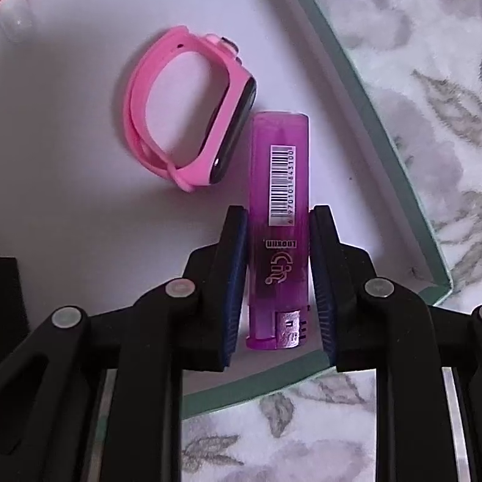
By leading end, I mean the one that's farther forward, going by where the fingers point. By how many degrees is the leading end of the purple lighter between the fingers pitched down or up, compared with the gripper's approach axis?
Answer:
Up by 61°
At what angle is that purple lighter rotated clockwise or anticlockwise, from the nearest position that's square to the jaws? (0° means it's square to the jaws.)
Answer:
0°
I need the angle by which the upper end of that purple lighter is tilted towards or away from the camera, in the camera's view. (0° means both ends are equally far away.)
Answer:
Towards the camera by 4°
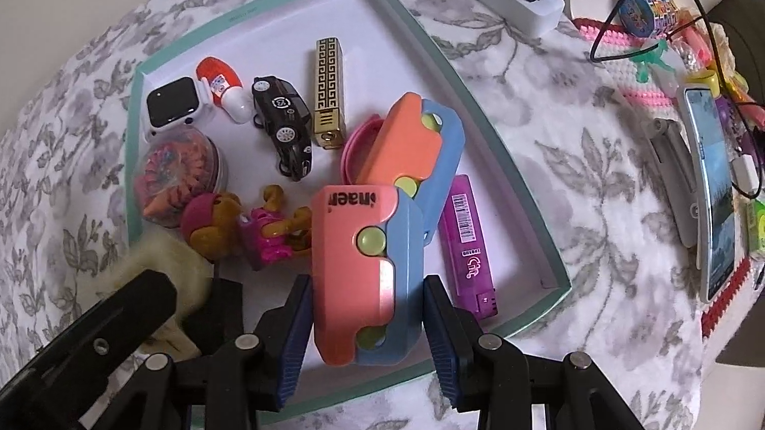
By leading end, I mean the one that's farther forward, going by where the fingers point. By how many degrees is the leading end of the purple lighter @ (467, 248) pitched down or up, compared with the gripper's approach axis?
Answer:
Up by 58°
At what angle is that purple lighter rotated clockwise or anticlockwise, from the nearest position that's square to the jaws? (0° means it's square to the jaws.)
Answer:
Anticlockwise by 7°
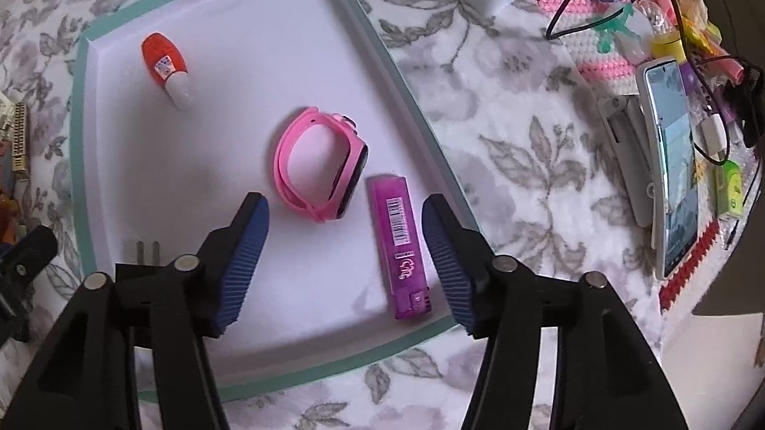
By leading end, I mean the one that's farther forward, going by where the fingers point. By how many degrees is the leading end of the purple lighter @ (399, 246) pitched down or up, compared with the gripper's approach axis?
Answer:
Up by 49°
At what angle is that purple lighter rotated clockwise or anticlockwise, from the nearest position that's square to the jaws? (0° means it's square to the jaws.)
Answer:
Anticlockwise by 12°
